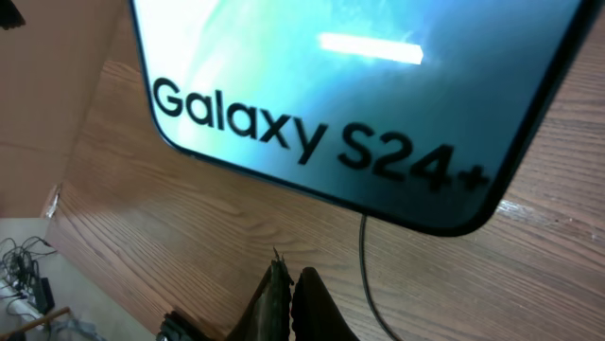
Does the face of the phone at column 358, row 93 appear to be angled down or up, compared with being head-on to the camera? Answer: down
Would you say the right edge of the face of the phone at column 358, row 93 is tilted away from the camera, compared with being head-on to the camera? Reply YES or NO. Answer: NO
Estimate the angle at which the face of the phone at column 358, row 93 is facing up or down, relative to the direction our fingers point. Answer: 2° down
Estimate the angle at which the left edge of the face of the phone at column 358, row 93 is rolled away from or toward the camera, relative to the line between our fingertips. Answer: 23° away from the camera
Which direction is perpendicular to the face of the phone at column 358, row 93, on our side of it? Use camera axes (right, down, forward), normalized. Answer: x=-0.39, y=0.41, z=-0.82
